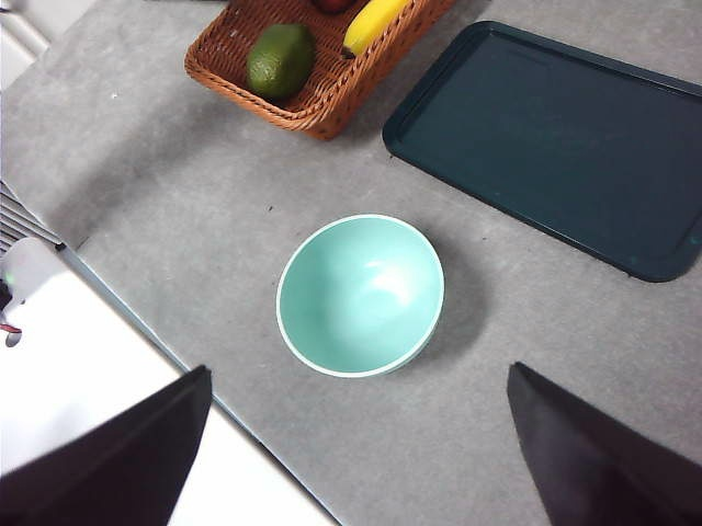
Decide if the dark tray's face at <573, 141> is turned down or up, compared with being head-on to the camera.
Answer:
up
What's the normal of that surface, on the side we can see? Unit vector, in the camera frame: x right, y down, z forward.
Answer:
x=-0.30, y=-0.41, z=-0.86
